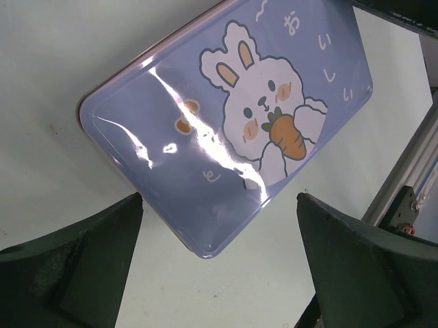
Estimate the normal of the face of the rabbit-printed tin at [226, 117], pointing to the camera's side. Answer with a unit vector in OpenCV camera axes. (0.47, 0.13, -0.87)
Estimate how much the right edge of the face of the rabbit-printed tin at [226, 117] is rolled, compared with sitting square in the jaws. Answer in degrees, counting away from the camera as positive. 29
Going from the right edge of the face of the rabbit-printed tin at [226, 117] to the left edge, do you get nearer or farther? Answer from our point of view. Nearer.
